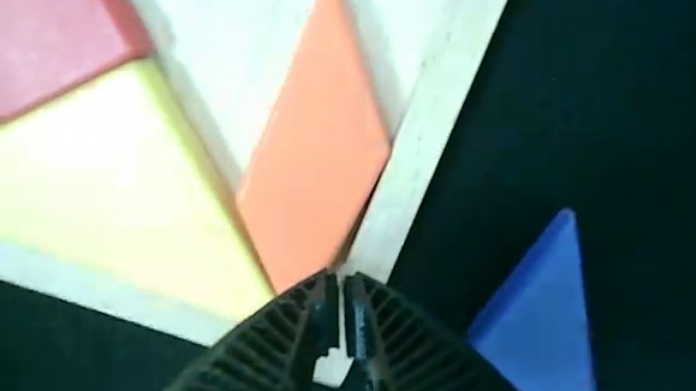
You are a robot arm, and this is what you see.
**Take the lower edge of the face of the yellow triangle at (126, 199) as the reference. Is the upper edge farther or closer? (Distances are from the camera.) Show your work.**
Normal (right, down, forward): (-0.07, 0.32, -0.95)
Result: Closer.

